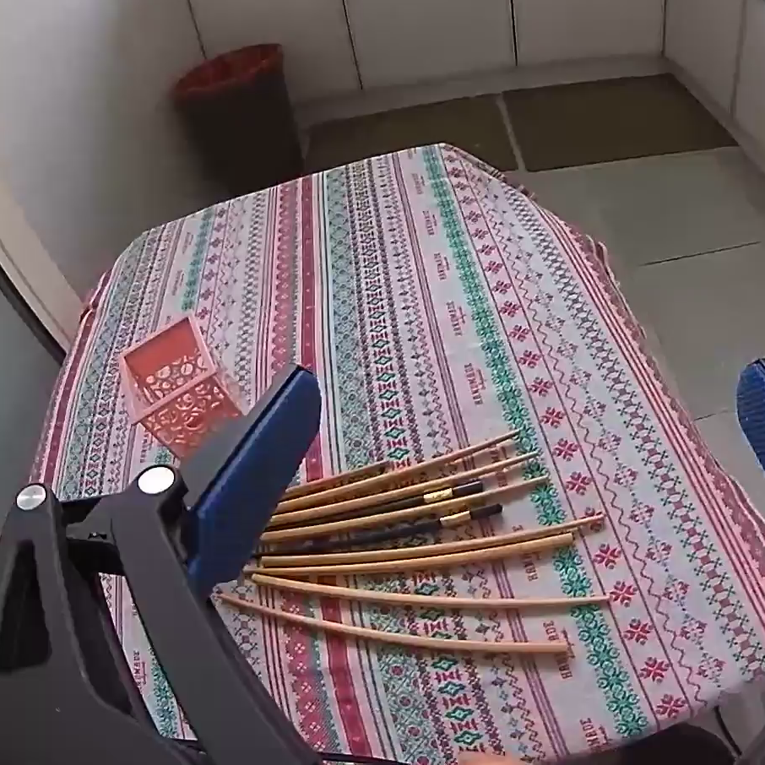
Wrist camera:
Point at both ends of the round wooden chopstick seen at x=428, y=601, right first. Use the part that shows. x=608, y=597 and x=250, y=576
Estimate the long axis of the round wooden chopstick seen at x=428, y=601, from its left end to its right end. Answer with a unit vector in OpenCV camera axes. x=0.95, y=-0.01, z=-0.30
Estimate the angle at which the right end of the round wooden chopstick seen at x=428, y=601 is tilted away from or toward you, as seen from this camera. toward me by 14 degrees
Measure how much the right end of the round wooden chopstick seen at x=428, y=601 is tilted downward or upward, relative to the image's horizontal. downward by 3 degrees
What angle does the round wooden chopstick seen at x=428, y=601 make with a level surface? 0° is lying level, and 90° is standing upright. 1 degree
